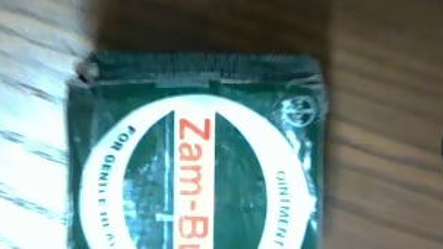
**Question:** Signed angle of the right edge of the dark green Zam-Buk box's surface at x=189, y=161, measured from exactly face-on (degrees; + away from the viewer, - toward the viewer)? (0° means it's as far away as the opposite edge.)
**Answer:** 1

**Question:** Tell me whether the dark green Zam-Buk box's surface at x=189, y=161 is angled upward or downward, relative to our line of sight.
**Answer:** Downward.

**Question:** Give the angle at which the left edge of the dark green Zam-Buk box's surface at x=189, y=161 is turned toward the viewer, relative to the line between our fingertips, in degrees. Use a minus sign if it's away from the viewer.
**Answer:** 1

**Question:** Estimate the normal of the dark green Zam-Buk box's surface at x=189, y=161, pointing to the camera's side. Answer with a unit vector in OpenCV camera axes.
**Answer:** (0.07, 0.36, -0.93)

